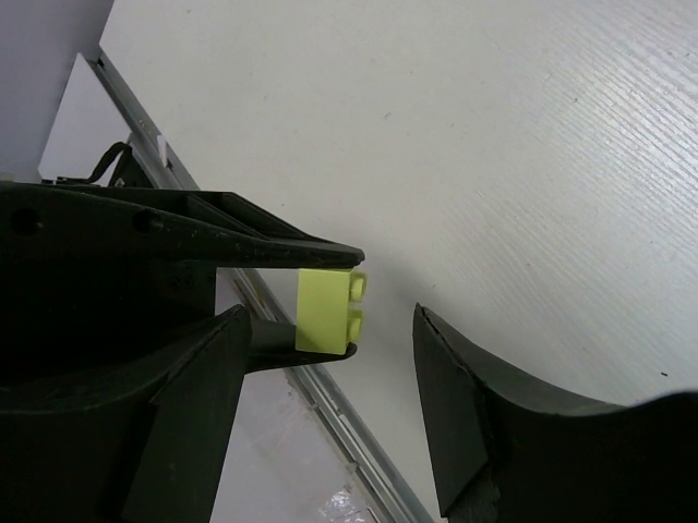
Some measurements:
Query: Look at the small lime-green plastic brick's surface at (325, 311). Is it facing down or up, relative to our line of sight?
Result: Down
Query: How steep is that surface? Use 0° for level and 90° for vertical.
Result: 28 degrees
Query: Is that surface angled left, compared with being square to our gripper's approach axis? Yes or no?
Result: Yes
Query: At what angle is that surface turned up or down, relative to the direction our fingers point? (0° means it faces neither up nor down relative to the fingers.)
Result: Up by 43 degrees
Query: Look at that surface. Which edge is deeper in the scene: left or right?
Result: The left edge
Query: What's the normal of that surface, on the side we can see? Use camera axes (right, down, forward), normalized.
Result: (-0.11, 0.12, -0.99)
